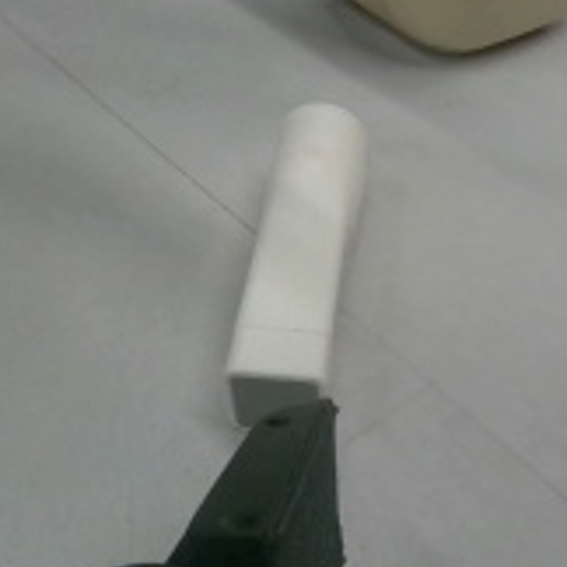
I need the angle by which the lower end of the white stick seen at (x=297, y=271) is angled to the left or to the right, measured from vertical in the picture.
left by 12°
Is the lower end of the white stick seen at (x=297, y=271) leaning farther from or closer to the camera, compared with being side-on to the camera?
closer
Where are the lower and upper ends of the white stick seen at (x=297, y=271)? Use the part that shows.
(x=264, y=429) and (x=333, y=105)
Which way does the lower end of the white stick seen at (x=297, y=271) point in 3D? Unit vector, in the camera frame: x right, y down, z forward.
[-0.17, 0.70, -0.69]
